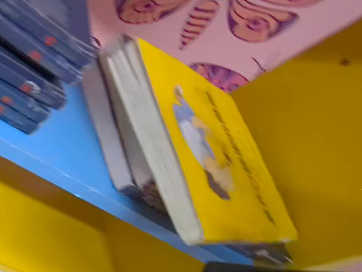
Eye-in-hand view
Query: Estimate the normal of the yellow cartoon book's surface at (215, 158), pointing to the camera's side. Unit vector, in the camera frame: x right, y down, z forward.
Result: [0.87, -0.40, -0.29]
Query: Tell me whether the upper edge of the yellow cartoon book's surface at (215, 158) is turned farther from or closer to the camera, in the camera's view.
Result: Farther.
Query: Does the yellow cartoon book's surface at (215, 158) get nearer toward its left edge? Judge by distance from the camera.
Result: Yes.
